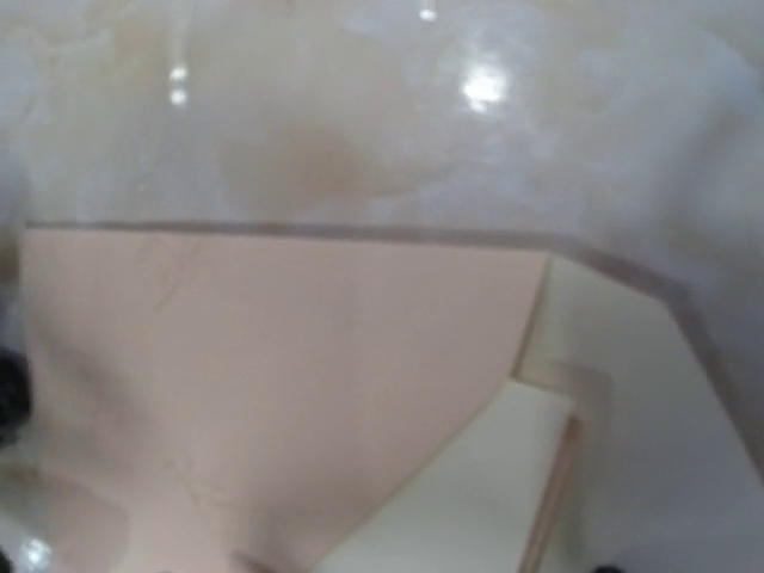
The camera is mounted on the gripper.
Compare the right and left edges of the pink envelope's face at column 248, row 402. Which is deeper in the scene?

left

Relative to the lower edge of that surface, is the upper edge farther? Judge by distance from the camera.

no

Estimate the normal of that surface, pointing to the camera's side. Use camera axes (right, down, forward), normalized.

(-0.29, 0.13, -0.95)

